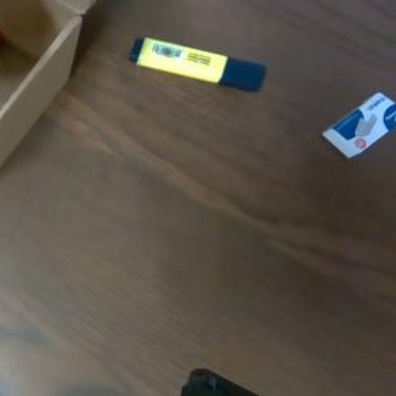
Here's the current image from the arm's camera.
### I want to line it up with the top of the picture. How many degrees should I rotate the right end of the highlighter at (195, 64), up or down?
Turn it 13° up

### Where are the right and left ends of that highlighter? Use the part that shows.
(264, 80) and (132, 49)

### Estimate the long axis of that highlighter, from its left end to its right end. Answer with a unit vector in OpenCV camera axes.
(0.92, 0.32, 0.23)

